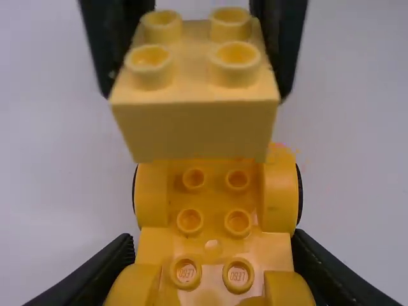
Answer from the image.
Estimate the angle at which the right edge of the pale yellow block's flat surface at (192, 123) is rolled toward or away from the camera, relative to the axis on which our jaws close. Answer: 0°
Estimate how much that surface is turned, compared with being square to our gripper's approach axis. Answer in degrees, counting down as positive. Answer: 23
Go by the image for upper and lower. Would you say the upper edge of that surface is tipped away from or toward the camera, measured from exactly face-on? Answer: Toward the camera
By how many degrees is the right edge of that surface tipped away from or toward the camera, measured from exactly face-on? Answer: Toward the camera by 3°
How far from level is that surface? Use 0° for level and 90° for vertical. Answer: 83°
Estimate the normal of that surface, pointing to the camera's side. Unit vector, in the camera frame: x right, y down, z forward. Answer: x=-0.01, y=0.75, z=-0.67
